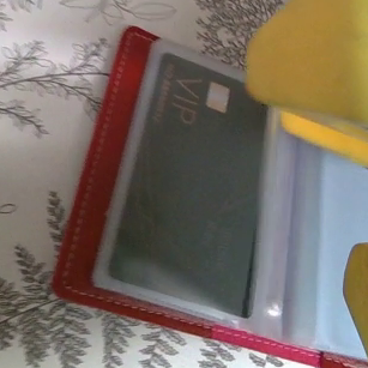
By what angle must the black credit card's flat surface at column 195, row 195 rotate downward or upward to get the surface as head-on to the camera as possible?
Turn it 9 degrees down.
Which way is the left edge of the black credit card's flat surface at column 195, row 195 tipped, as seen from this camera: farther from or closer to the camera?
Closer.
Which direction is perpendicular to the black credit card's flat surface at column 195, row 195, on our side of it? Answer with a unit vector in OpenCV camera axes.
[0.41, -0.16, -0.90]
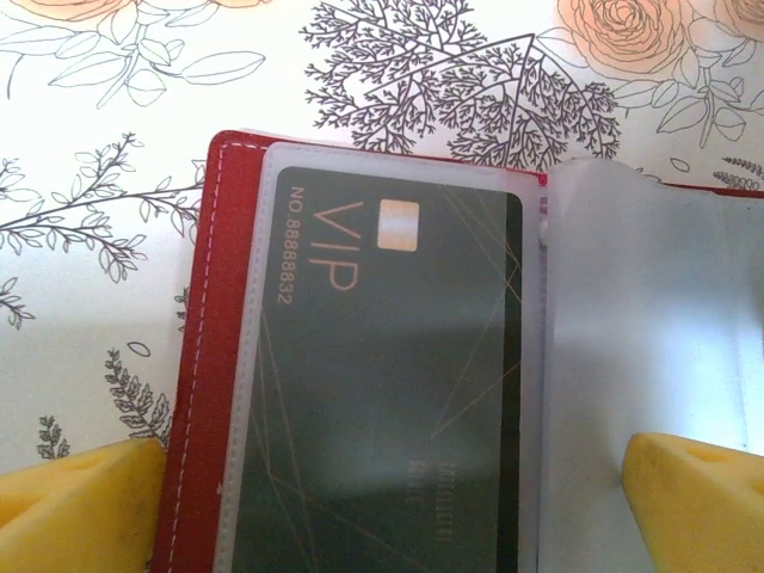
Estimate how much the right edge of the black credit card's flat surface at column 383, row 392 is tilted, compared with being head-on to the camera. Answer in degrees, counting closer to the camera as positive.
-4
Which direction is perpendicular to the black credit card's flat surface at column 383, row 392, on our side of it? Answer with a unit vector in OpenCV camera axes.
[0.07, -0.19, -0.98]
